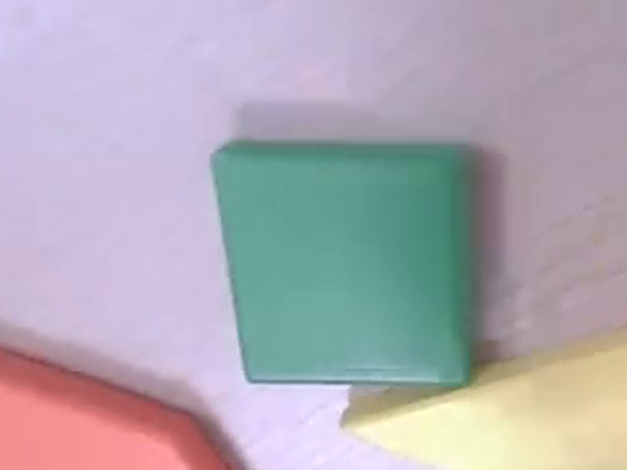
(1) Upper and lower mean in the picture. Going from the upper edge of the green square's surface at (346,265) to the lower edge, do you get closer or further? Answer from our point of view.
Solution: Further
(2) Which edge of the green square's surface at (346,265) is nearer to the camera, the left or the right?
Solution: Right
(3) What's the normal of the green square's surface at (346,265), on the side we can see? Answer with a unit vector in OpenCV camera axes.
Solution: [-0.24, 0.28, -0.93]
